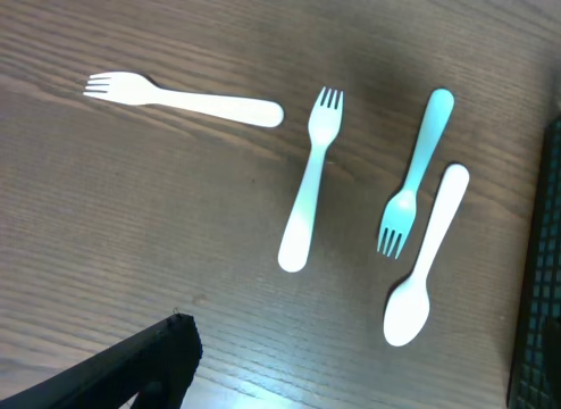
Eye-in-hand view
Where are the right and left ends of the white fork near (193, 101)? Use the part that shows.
(283, 117) and (83, 81)
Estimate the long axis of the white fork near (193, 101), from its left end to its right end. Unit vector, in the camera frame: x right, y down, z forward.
x=0.98, y=0.16, z=-0.13
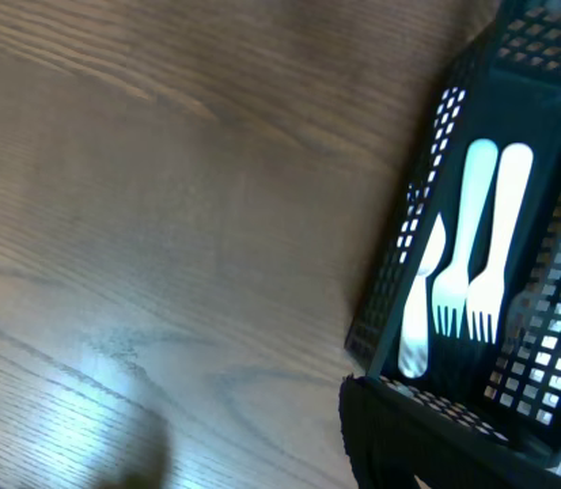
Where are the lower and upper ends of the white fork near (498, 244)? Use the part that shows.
(477, 340) and (521, 143)
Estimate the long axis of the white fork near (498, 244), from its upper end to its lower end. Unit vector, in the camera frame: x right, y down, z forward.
x=-0.20, y=0.98, z=-0.06
